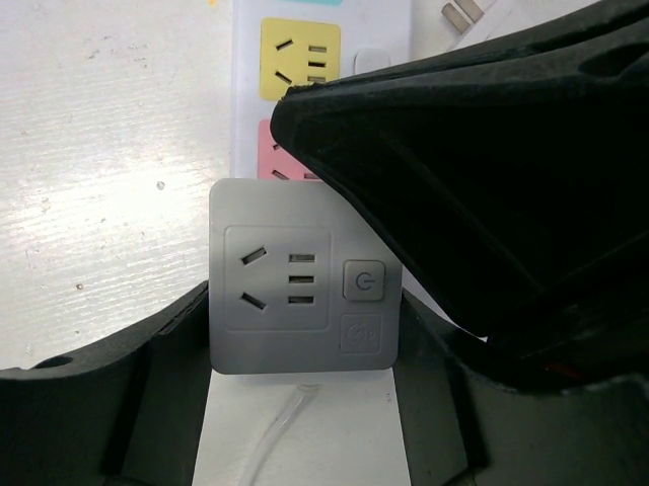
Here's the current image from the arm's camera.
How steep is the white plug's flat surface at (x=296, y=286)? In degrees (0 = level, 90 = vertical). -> 3 degrees
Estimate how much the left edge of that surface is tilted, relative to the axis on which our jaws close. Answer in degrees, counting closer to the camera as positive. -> 9
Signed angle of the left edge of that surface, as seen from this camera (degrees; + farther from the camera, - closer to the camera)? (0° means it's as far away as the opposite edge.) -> -5
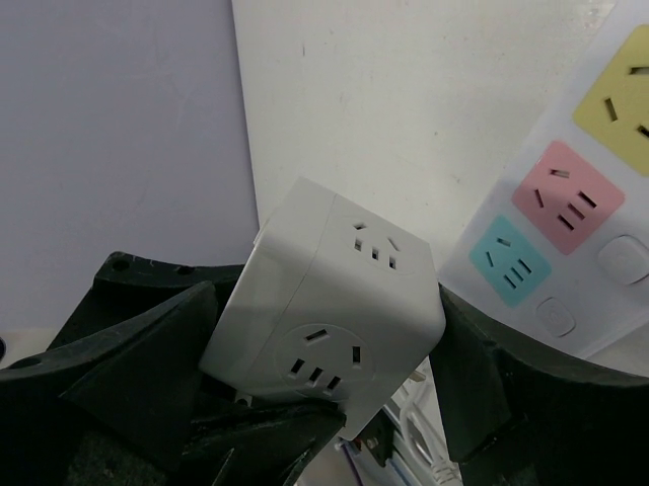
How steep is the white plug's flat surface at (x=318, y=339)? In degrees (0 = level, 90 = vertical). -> 58 degrees
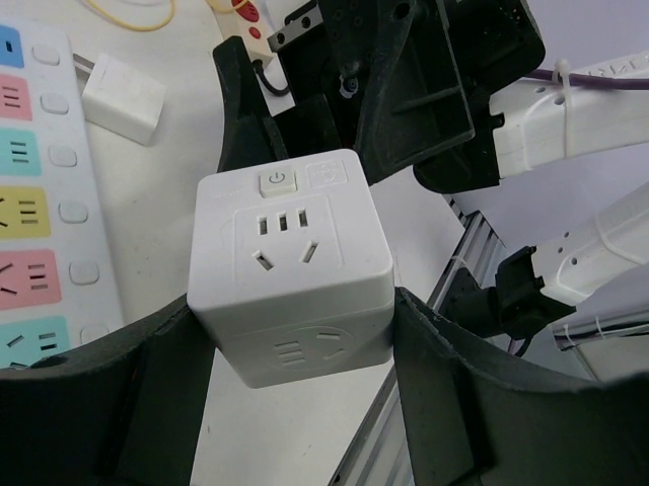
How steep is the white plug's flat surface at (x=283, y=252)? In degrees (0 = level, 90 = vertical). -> 47 degrees
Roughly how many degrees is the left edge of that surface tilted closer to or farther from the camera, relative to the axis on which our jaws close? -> farther by 7 degrees
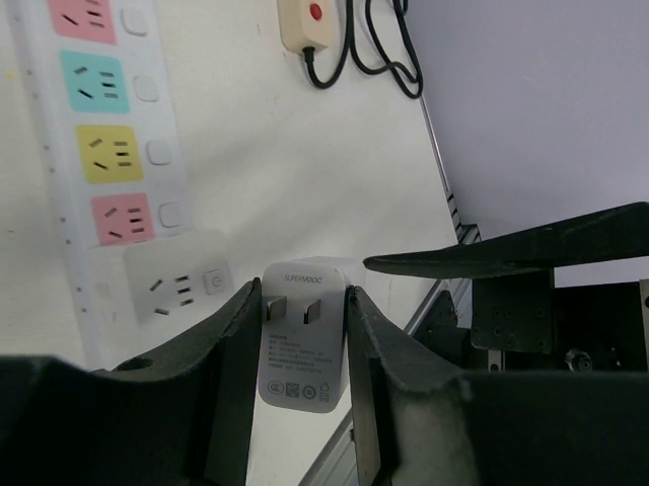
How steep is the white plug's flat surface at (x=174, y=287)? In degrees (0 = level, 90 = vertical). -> 1 degree
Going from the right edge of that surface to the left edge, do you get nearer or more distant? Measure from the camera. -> nearer
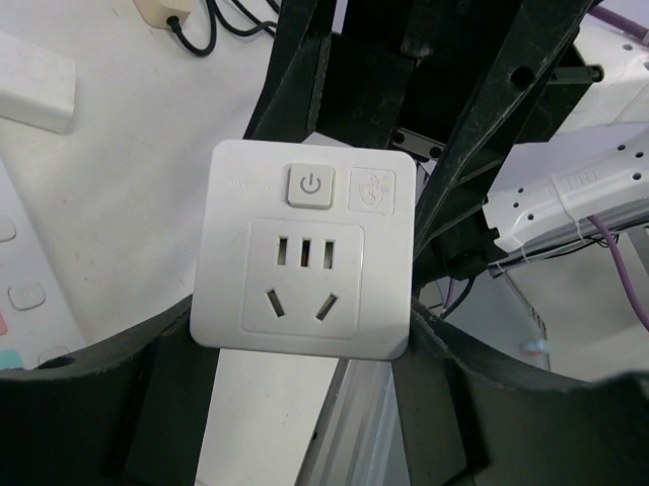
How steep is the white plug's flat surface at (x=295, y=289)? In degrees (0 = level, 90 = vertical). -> 48 degrees
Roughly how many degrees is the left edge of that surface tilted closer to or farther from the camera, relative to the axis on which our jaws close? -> closer by 1 degree
